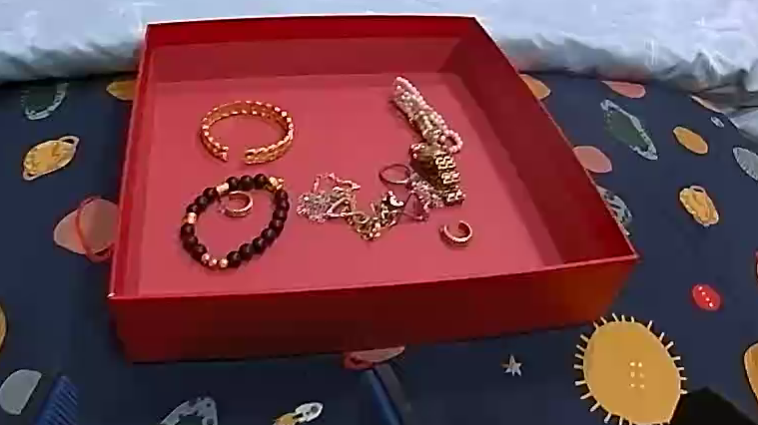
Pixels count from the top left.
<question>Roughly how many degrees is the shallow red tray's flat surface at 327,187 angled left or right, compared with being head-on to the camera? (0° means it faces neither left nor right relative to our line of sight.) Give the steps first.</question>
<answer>Normal (right, down, forward): [0.15, -0.70, -0.69]
Result: right by 7°</answer>
